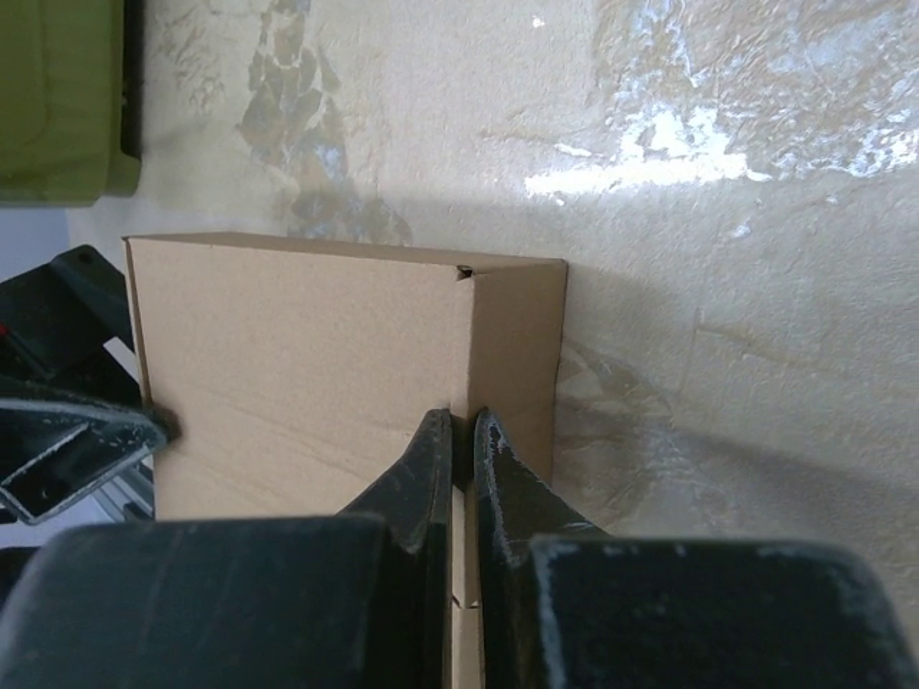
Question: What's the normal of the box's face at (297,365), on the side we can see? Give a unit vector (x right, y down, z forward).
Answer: (-0.62, 0.17, -0.77)

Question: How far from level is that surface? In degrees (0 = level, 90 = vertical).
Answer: 8°

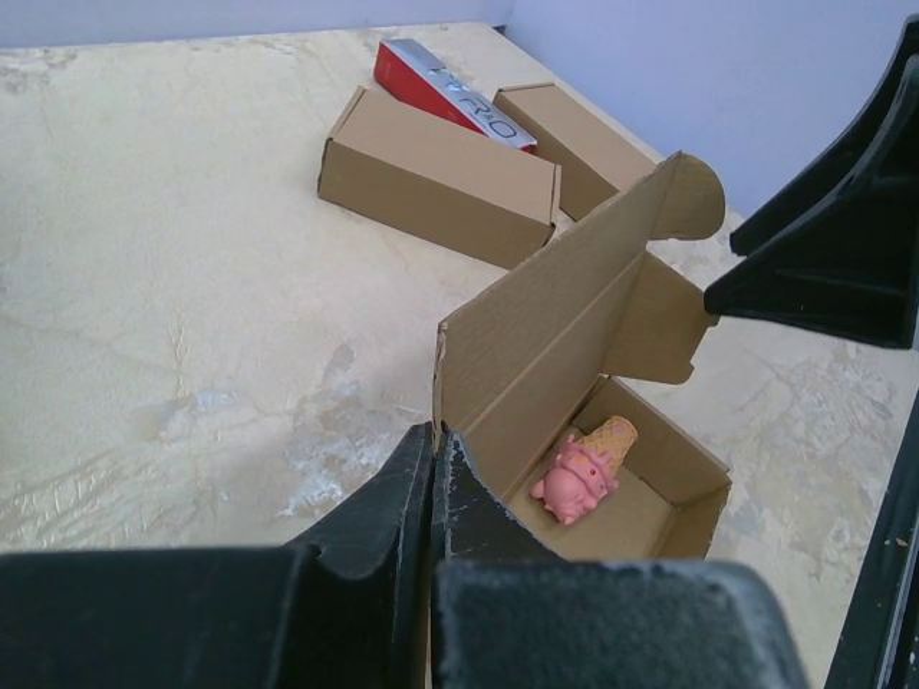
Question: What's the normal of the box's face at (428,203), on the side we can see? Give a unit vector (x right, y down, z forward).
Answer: (-0.13, 0.66, -0.74)

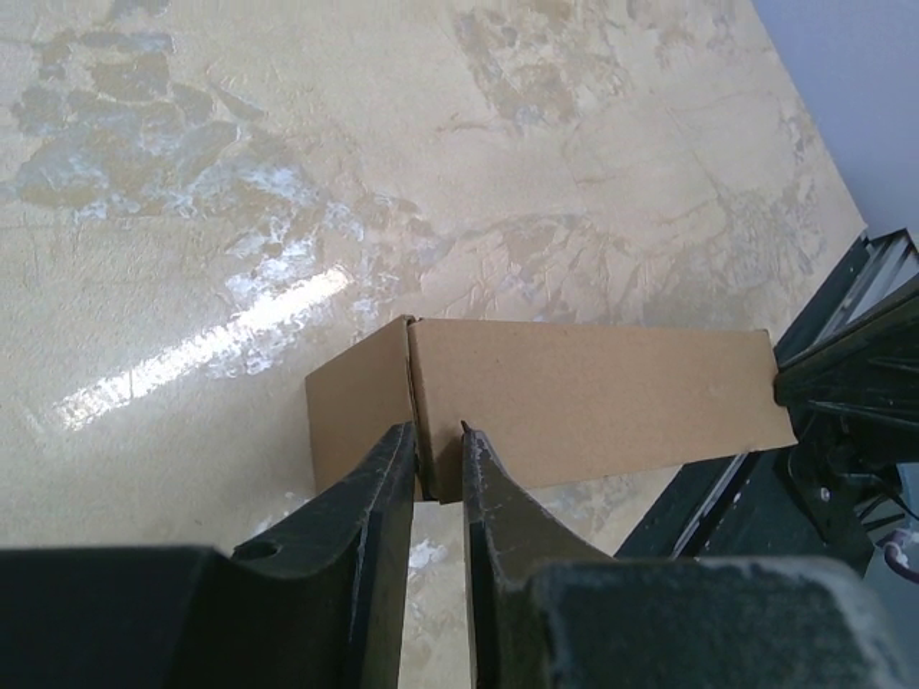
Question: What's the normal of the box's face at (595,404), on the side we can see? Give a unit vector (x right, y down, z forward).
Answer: (0.51, -0.27, -0.82)

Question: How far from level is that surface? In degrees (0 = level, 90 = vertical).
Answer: 2°

